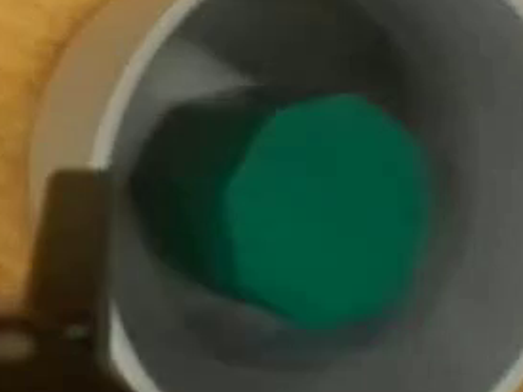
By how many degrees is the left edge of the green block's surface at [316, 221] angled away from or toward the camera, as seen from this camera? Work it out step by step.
Normal (right, down, forward): (0.31, 0.18, -0.93)
Result: toward by 20°
